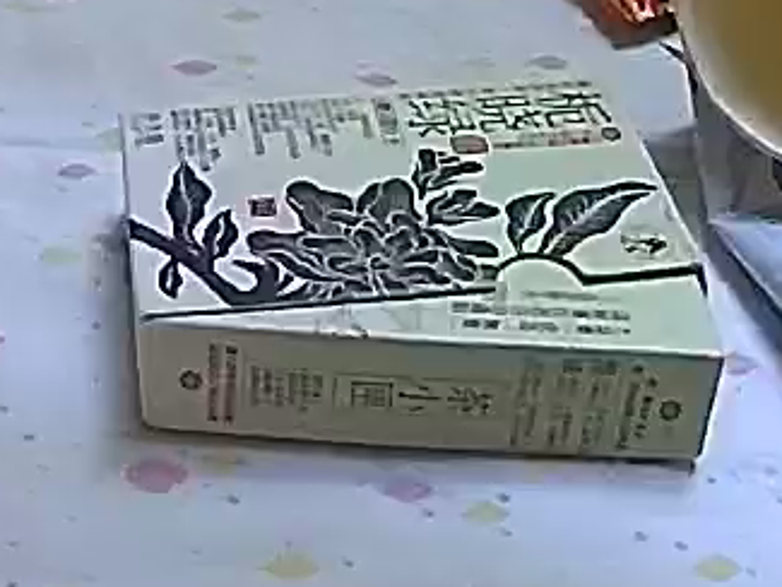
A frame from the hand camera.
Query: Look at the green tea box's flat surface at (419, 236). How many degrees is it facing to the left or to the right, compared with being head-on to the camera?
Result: Right by 4 degrees
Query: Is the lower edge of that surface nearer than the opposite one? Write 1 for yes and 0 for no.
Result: 1
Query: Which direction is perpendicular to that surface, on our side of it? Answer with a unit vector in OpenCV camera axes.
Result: x=0.04, y=-0.70, z=-0.71
